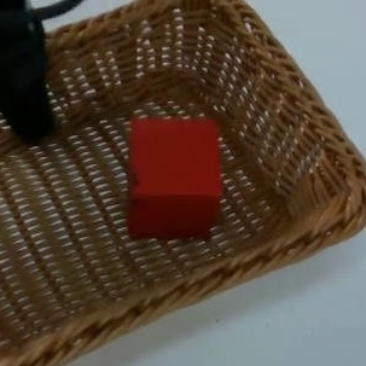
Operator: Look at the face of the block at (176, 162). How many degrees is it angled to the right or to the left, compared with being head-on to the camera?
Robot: Right by 7 deg.
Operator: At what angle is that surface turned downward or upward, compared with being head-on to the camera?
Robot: Up by 38 deg.
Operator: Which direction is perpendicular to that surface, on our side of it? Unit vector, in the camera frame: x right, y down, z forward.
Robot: x=0.10, y=-0.59, z=-0.80
